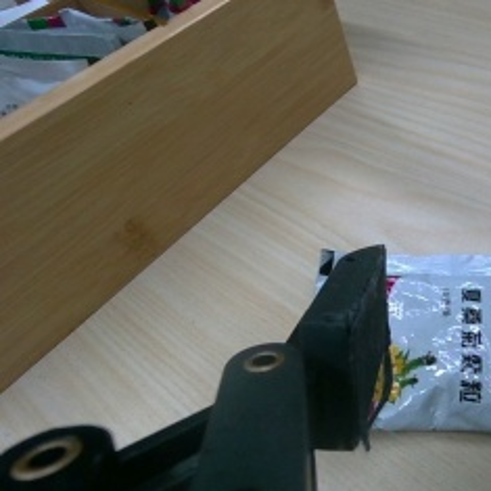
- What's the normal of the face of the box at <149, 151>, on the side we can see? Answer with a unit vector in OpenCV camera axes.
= (0.61, 0.38, -0.70)
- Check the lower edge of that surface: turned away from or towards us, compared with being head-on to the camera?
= away from us
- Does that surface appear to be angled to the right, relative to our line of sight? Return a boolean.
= true
